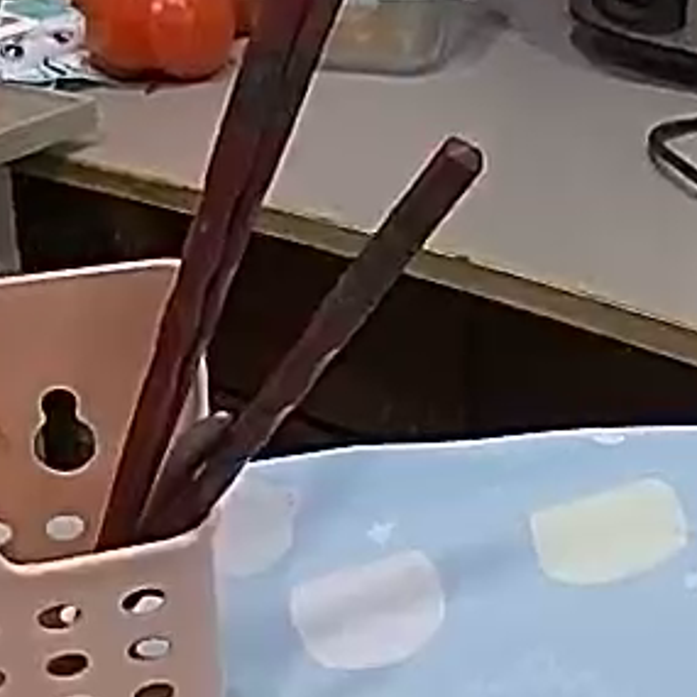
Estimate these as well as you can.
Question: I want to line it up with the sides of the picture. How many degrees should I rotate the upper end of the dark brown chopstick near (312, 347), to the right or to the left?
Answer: turn it 40° left

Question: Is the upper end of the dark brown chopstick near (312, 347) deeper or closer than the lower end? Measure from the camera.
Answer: closer

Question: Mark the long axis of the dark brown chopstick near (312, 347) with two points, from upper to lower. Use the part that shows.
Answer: (478, 150) and (147, 546)

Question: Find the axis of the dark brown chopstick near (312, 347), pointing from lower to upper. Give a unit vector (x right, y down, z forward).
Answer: x=0.51, y=-0.59, z=-0.62

